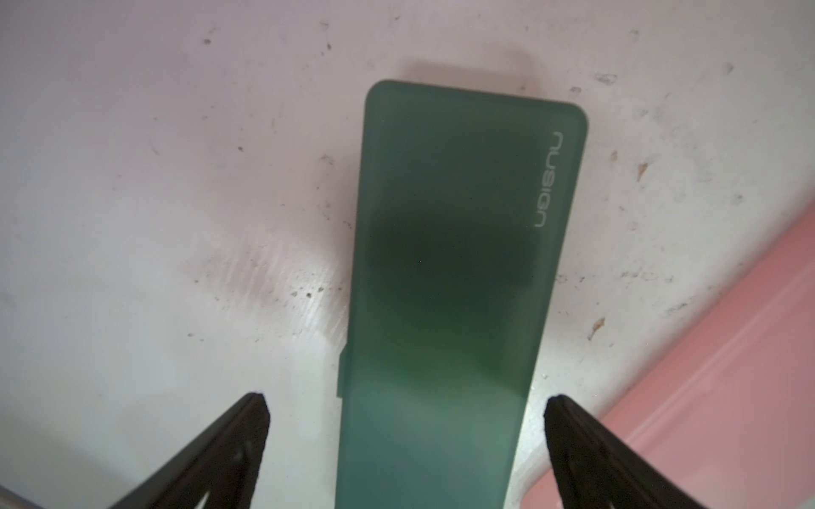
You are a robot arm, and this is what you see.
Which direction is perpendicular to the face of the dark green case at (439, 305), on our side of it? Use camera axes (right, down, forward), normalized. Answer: [-0.04, 0.21, -0.98]
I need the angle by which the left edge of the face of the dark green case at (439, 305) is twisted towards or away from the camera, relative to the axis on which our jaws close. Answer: away by 2 degrees
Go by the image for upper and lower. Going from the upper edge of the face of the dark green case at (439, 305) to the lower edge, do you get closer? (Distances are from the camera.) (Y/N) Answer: N
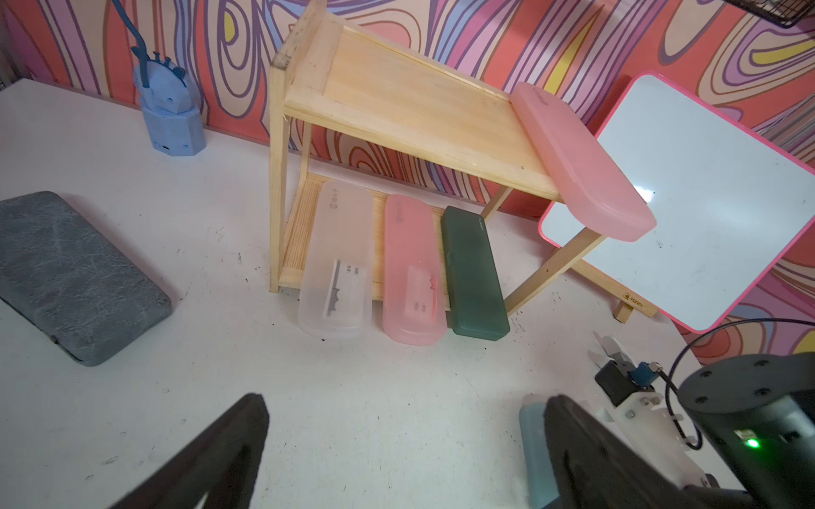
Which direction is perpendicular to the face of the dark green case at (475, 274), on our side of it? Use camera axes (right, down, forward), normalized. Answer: [0.30, -0.60, -0.74]
